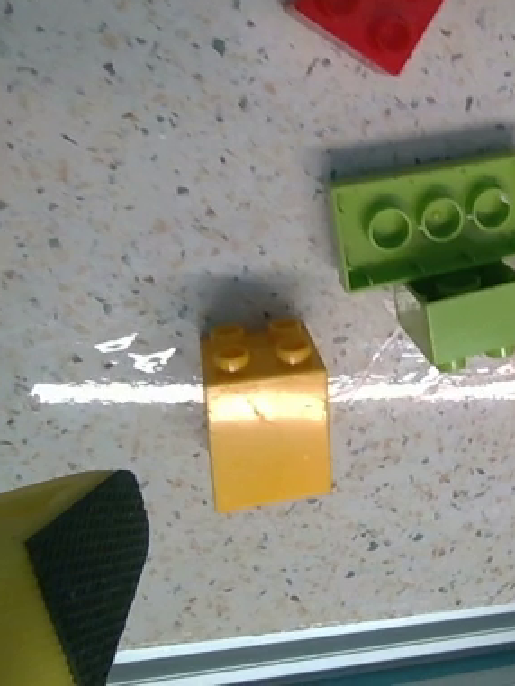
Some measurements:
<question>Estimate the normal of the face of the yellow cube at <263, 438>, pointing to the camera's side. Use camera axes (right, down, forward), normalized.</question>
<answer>(0.11, 0.39, -0.92)</answer>
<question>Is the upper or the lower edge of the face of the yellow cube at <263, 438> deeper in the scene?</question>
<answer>lower</answer>
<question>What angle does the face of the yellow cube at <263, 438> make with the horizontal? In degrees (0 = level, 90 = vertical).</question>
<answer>0°</answer>
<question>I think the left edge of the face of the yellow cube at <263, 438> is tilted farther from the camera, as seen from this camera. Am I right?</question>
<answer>no</answer>
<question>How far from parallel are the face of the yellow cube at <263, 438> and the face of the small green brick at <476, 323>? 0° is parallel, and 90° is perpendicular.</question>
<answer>2°</answer>
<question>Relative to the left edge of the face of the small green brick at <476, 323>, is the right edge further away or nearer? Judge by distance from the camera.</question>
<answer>further away</answer>
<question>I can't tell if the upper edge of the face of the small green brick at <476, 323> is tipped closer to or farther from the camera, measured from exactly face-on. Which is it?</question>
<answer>closer</answer>
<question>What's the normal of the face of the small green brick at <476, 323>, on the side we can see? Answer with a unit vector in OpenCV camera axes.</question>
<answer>(0.10, 0.41, -0.90)</answer>
